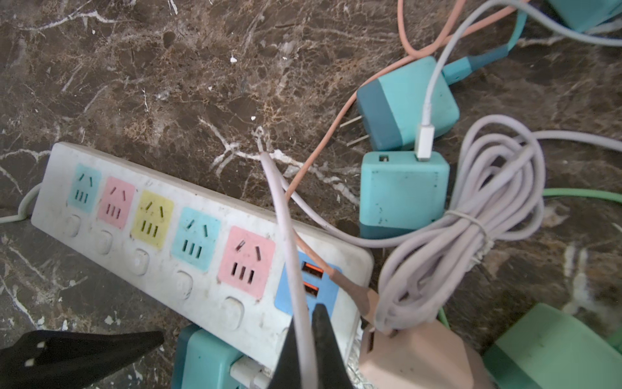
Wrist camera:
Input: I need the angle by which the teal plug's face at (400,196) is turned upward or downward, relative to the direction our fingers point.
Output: up by 15 degrees
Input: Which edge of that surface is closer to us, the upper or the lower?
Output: upper
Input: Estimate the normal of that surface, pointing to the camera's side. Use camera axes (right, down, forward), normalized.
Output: [-0.30, 0.20, -0.93]
